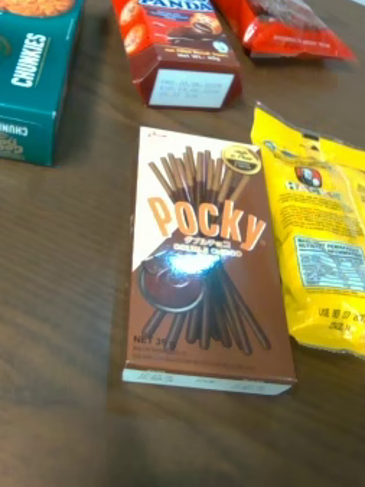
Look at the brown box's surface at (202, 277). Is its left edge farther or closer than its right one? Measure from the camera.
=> Closer
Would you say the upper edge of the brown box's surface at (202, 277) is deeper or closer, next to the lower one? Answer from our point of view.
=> Deeper
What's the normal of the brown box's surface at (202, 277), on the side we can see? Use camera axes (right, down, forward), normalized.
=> (0.24, -0.54, -0.80)
